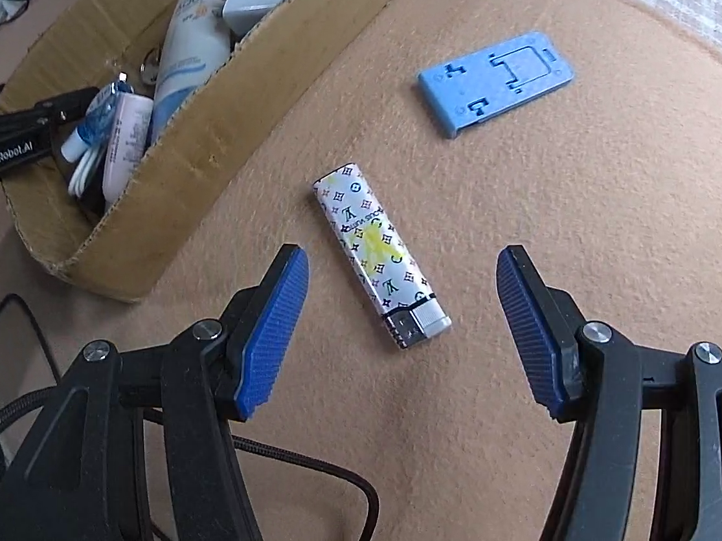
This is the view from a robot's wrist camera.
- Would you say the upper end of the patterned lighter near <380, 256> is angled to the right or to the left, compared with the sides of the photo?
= Left.
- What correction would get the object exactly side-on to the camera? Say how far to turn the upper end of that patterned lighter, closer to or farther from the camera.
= Turn it closer to the camera by 14°.
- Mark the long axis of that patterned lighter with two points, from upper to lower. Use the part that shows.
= <335, 170> and <428, 340>
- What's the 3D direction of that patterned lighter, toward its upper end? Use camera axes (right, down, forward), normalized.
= x=-0.45, y=-0.87, z=0.21
